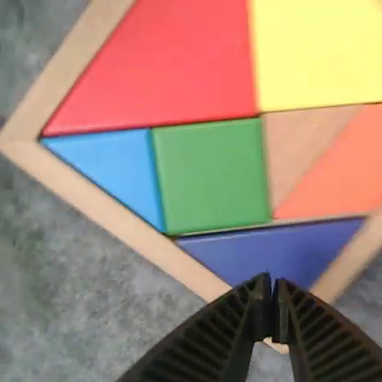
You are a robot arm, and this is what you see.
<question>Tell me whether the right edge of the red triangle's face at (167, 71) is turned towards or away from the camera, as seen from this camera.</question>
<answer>towards</answer>
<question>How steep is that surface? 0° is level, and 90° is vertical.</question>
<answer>1°</answer>
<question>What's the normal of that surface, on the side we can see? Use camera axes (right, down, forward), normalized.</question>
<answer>[-0.17, 0.12, -0.98]</answer>
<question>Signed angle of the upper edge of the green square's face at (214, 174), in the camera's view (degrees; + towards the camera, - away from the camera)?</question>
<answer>6</answer>
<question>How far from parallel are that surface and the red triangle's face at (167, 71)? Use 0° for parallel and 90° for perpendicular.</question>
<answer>2°</answer>
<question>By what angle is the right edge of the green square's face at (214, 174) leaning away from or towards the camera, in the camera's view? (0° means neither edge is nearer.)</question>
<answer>towards by 8°</answer>
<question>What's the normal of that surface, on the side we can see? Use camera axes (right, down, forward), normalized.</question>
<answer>[-0.19, 0.15, -0.97]</answer>
